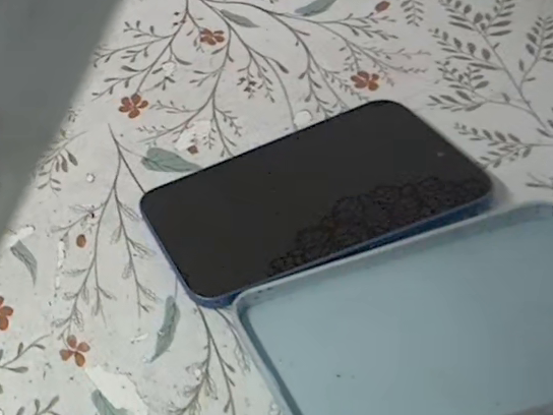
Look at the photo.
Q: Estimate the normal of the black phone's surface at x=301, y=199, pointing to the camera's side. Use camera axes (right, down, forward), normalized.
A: [-0.04, -0.61, -0.79]
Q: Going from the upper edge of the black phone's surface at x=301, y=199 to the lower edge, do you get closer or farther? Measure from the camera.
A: closer
